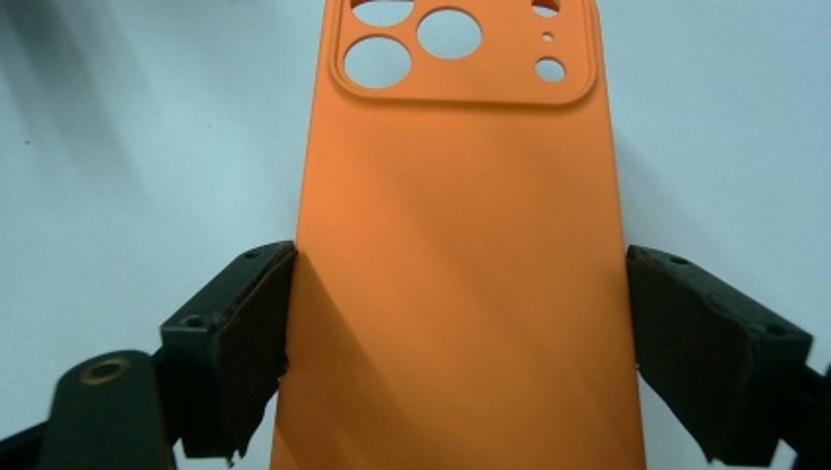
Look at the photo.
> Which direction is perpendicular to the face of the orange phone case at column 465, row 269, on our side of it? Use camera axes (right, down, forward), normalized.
x=-0.03, y=-0.26, z=-0.96
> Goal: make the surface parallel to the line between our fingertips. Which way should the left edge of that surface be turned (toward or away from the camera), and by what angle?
Turn it toward the camera by 2 deg
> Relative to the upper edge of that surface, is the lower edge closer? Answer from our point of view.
Yep
